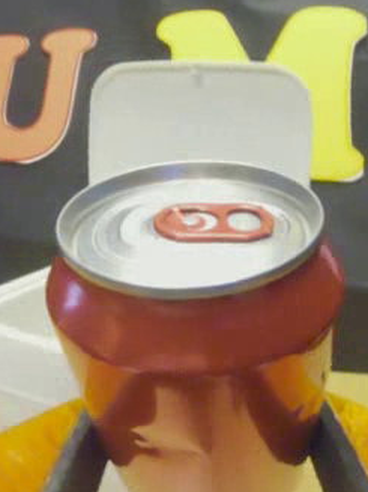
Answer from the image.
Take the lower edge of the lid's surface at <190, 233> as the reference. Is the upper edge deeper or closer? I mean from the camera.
Deeper
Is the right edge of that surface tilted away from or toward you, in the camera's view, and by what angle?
3 degrees toward me
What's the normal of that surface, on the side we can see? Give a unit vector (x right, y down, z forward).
(-0.04, -0.76, -0.65)
